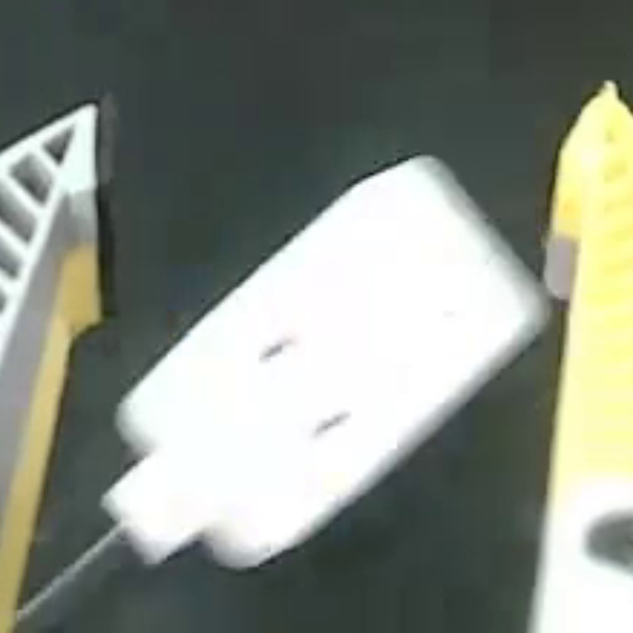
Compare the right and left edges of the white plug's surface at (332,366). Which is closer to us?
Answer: the left edge
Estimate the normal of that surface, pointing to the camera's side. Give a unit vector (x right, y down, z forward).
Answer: [0.17, -0.06, -0.98]
